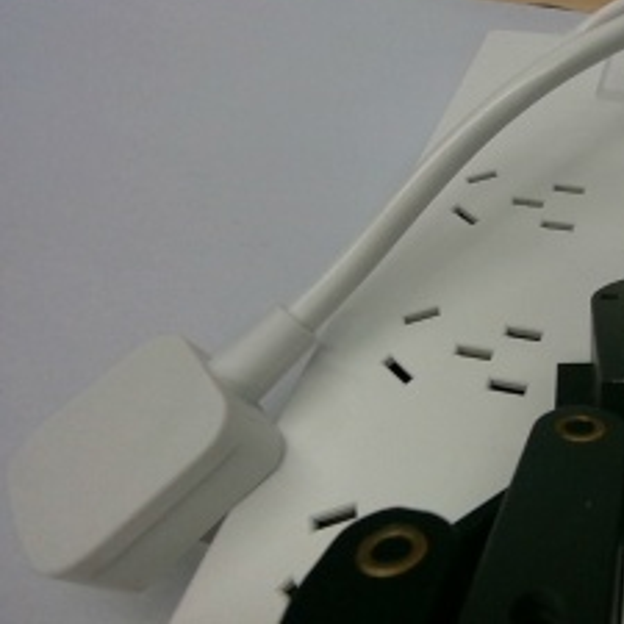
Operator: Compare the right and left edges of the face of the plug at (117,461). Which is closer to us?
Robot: The right edge
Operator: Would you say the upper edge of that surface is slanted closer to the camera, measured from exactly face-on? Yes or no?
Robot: No
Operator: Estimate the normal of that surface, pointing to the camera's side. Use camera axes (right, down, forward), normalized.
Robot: (-0.53, -0.56, -0.64)
